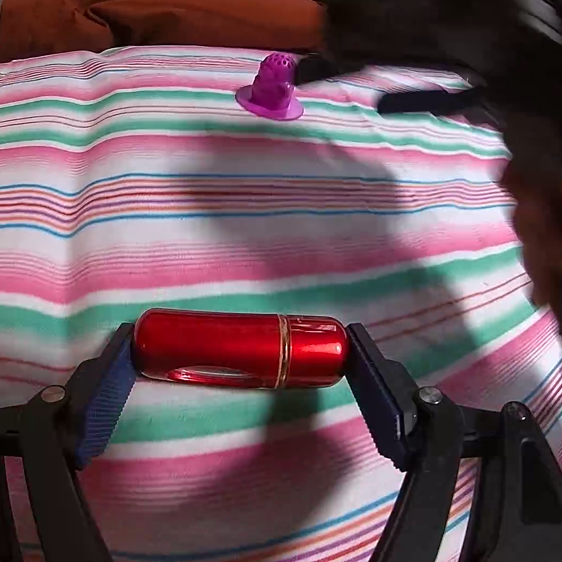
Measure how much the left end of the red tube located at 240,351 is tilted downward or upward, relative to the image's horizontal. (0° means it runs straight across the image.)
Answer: 2 degrees up
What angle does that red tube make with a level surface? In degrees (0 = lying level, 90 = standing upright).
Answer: 10 degrees
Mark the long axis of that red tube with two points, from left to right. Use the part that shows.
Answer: 133,344 and 347,350
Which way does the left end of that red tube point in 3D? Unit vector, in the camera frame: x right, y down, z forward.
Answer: [-1.00, -0.02, -0.09]
